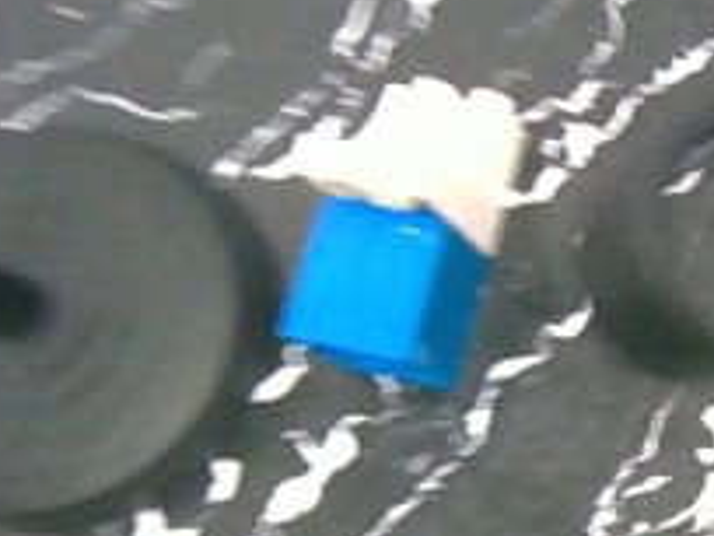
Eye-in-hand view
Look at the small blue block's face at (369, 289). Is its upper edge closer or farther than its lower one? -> farther
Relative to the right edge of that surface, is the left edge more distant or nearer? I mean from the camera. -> more distant
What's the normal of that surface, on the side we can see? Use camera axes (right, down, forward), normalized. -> [-0.33, -0.30, -0.89]
